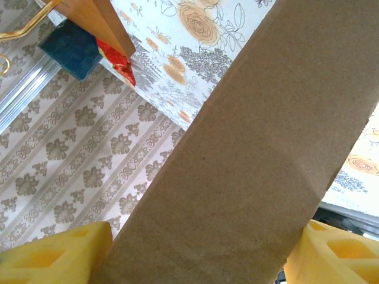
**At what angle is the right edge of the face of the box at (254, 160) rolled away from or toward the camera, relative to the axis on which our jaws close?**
7 degrees away

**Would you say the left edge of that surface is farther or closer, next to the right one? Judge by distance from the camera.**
Closer

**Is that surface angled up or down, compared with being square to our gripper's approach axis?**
Up

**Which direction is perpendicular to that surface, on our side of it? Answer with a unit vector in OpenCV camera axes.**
x=0.11, y=0.03, z=-0.99

